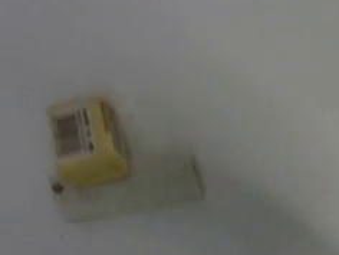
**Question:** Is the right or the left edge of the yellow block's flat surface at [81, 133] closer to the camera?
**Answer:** Right

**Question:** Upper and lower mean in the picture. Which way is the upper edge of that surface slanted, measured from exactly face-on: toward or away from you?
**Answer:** Away

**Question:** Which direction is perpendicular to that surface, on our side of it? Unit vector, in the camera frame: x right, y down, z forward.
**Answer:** [-0.34, -0.57, -0.75]

